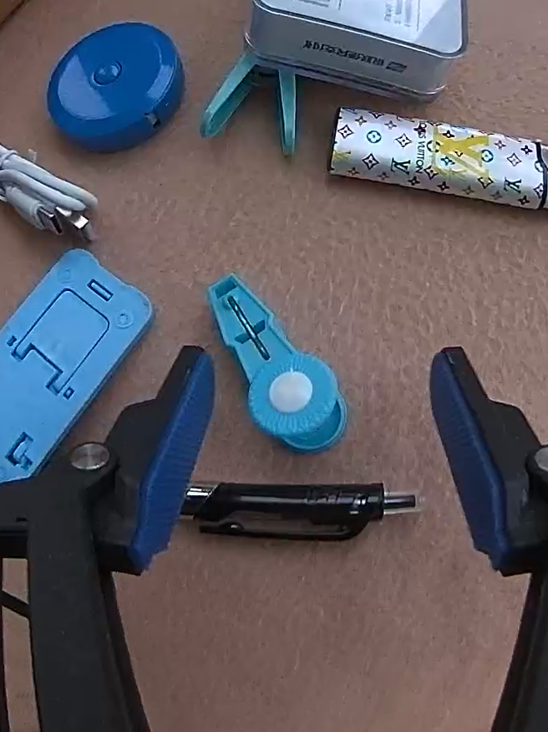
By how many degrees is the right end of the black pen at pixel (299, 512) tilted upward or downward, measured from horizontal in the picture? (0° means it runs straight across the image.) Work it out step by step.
Ends: right (418, 501); left (180, 512)
Result: 3 degrees upward
